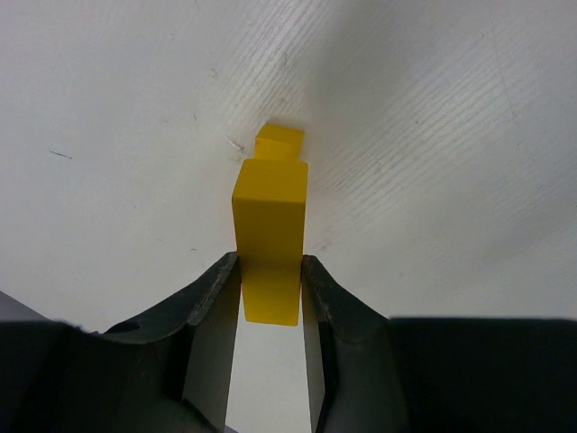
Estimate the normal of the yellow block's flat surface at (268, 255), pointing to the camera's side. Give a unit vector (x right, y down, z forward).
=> [-0.09, 0.62, -0.78]
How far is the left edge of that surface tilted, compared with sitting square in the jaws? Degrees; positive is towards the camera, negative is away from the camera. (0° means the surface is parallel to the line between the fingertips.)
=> -5
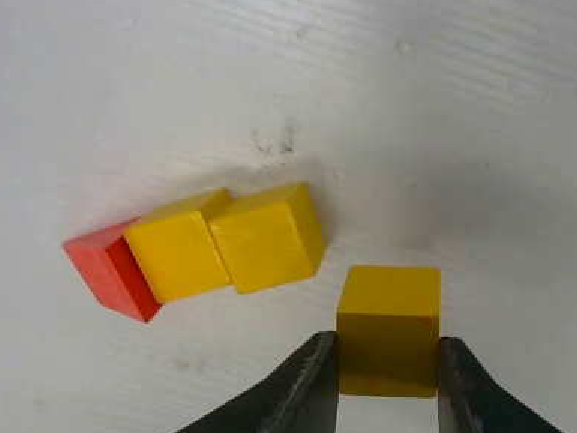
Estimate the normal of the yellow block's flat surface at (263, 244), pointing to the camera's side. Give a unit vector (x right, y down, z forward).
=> [-0.17, 0.30, -0.94]
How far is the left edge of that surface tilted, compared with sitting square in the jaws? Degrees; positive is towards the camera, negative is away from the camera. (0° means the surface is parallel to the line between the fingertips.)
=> 2
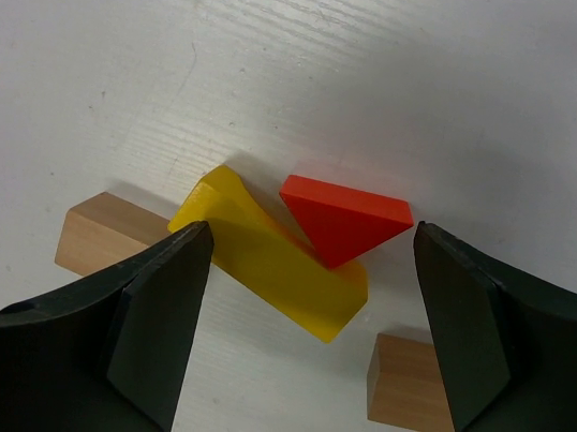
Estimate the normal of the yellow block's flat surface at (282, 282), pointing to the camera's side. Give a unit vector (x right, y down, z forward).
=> [-0.13, 0.32, -0.94]
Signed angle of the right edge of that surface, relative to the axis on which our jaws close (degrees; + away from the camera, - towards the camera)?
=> -4
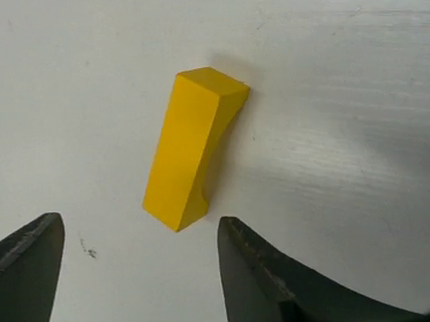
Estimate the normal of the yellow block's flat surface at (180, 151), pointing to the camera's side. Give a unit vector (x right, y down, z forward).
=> [-0.53, 0.26, -0.80]
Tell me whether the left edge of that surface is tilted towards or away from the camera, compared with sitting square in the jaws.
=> away from the camera
